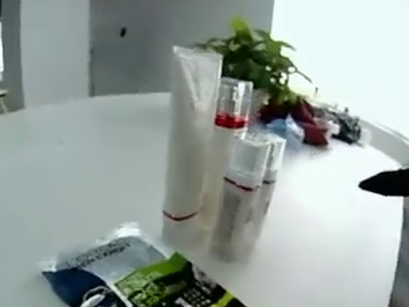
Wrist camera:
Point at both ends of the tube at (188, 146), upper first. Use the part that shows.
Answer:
(193, 48) and (180, 246)
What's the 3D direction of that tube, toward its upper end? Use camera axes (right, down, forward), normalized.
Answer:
x=0.11, y=-0.95, z=-0.31
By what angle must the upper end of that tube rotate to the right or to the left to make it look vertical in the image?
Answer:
Turn it left by 4 degrees
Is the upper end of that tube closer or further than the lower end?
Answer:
Closer
